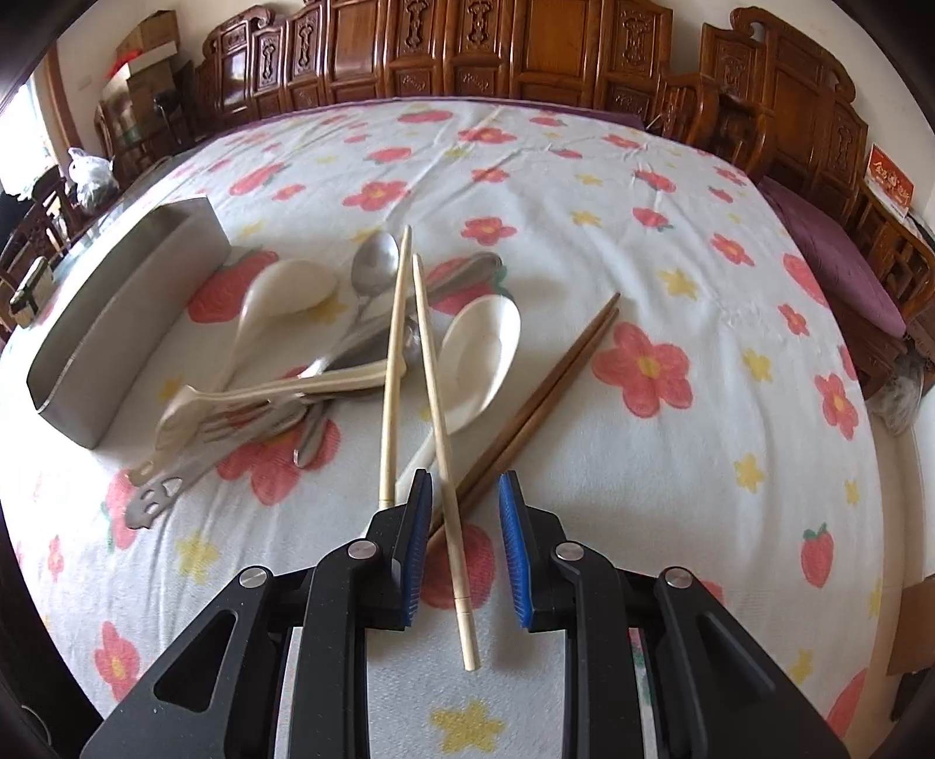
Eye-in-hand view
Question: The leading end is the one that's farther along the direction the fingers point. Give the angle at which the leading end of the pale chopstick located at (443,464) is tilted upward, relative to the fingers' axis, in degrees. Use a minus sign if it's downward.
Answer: 48

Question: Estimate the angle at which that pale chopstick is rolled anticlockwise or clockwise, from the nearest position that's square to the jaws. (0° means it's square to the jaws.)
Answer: 12° anticlockwise

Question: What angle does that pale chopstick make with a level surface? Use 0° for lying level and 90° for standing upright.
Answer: 4°

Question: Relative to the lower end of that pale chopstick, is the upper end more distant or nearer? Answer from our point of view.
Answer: more distant

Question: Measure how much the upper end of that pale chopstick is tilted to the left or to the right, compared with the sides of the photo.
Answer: 8° left

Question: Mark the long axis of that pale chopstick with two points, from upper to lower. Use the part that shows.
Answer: (418,255) and (476,670)

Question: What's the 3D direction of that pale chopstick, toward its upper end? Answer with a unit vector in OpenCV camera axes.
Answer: x=-0.15, y=-0.86, z=0.48

